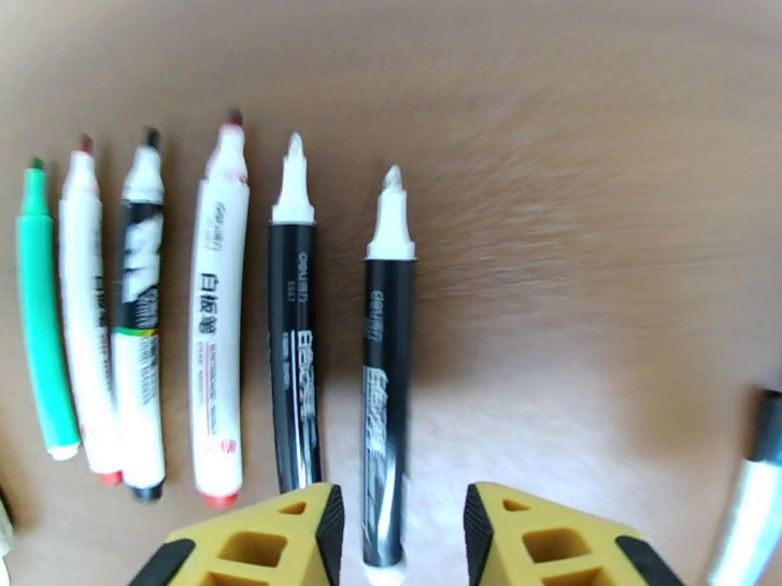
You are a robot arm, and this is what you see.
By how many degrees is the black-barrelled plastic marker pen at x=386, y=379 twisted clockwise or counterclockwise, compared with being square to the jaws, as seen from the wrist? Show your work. Ends: upper x=395, y=166; lower x=380, y=585
Axis, lower to upper (right, down, forward): (0.04, -1.00, -0.04)
Fingers: (0.03, -0.50, 0.87)
Result: 2° clockwise
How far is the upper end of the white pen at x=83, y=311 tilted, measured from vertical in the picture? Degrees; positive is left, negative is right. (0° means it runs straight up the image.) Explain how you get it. Ends: upper x=86, y=136; lower x=114, y=484
Result: 5
